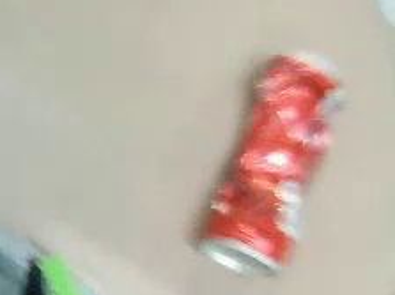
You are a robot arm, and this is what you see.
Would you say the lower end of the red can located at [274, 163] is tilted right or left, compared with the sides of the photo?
left
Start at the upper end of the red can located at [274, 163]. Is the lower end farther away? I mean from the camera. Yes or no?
no
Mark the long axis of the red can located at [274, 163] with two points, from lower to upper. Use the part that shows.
[231, 268] and [308, 55]
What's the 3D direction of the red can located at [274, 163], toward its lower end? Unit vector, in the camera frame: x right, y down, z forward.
(-0.38, 0.89, -0.25)
